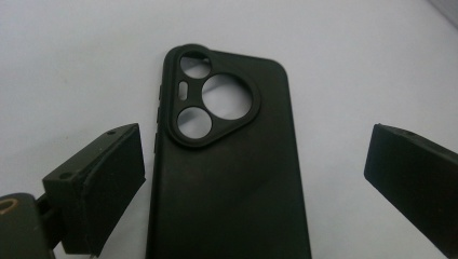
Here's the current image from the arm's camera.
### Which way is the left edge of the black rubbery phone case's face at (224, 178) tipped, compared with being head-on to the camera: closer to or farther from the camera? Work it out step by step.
Normal (right, down, forward): x=0.27, y=-0.34, z=-0.90
Result: closer

